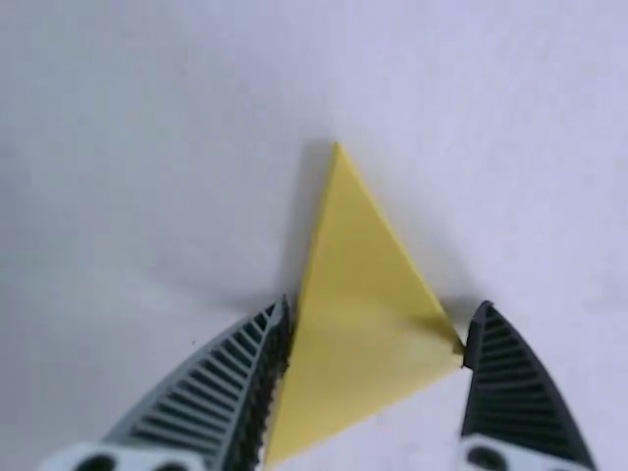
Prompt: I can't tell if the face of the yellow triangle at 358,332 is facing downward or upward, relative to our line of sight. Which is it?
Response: down

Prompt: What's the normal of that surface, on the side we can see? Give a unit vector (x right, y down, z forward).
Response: x=-0.06, y=0.30, z=-0.95

